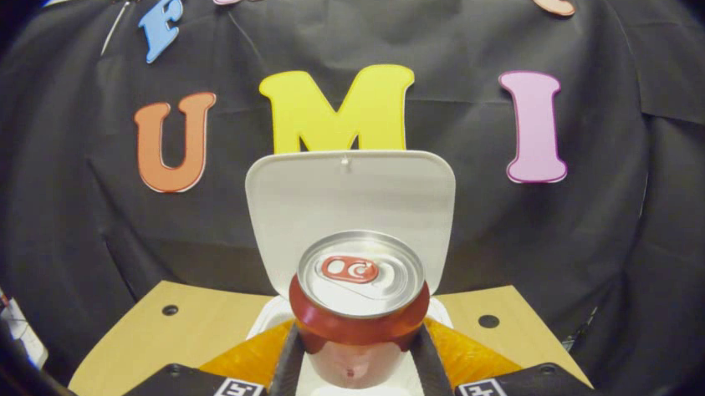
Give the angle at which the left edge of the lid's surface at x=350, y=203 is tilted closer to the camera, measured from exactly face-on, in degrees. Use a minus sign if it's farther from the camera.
-5
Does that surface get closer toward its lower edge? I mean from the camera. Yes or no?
no
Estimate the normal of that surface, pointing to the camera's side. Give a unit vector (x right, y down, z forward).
(-0.07, 0.32, -0.94)
